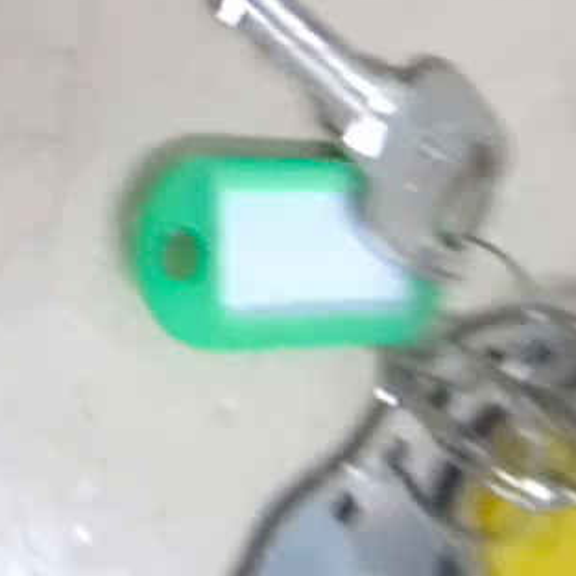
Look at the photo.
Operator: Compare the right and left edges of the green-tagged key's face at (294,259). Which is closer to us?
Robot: left
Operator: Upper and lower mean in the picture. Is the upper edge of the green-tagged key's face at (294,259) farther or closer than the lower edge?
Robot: closer
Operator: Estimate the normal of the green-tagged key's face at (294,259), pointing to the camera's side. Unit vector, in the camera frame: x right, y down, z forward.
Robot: (0.65, 0.19, -0.74)
